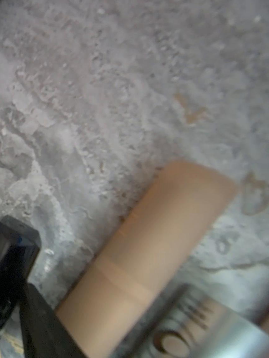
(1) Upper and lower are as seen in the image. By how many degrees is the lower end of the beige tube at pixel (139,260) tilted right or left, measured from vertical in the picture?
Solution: 36 degrees left
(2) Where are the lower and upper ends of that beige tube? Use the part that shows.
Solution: (77,344) and (207,167)
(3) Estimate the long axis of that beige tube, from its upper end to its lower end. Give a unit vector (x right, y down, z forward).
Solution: (-0.50, 0.85, -0.19)
